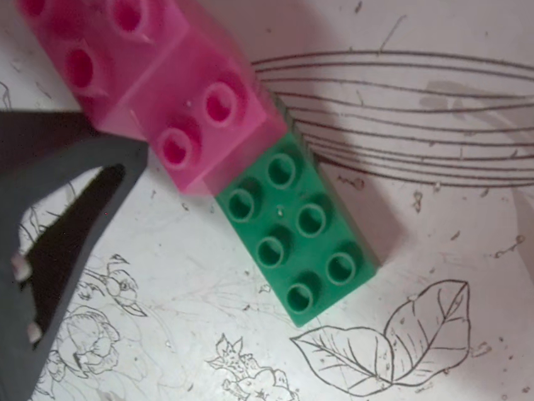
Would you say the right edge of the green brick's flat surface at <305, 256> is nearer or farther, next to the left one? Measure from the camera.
nearer
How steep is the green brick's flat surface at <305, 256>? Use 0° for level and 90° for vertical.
1 deg
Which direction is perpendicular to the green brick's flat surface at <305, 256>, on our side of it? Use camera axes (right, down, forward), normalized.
(-0.34, -0.02, -0.94)
